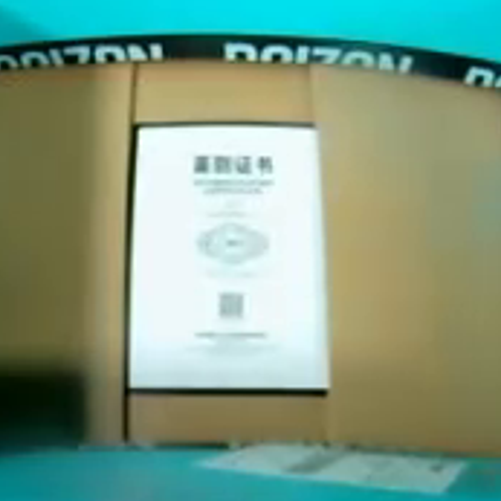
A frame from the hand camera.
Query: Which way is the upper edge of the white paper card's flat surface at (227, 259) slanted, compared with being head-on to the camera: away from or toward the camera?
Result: Away
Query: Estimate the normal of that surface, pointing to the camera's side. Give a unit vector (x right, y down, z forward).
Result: x=0.02, y=-0.27, z=-0.96
